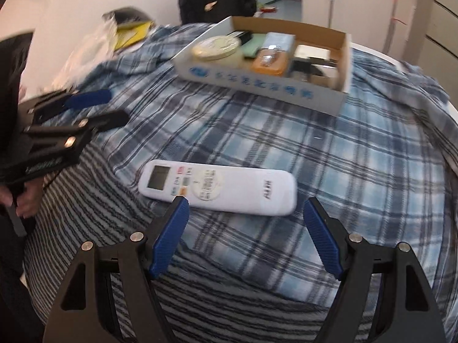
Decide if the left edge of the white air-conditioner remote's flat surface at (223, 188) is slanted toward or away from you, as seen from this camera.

away from me

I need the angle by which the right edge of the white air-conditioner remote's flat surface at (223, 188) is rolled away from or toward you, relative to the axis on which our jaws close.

6° toward me

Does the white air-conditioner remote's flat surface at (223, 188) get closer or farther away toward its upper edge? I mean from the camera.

farther away

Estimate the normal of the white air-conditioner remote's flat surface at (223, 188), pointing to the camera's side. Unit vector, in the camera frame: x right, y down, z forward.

(-0.16, -0.45, -0.88)

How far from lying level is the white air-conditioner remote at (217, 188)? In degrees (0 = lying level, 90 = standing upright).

0°

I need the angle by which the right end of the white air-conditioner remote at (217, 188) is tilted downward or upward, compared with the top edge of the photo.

9° downward

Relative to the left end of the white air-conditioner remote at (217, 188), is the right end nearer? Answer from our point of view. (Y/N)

Y

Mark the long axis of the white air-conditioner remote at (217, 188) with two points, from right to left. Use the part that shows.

(297, 198) and (139, 172)

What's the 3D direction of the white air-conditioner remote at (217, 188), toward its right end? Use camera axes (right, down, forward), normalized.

(0.96, 0.13, -0.25)

